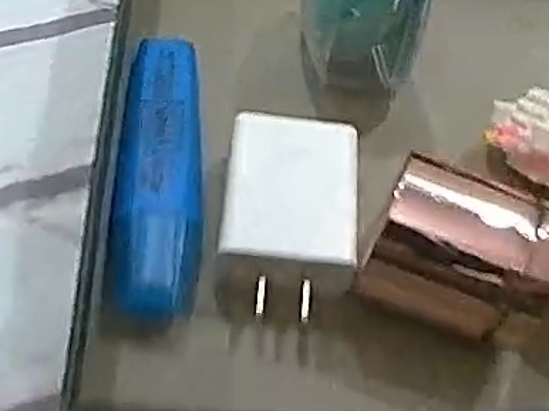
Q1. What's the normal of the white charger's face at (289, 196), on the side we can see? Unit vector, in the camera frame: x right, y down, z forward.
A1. [0.13, -0.51, -0.85]

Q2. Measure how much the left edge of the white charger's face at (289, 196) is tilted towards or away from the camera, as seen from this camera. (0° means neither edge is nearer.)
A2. 10° towards

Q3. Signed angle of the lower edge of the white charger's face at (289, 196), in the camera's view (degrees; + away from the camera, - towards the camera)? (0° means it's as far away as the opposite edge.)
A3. -31

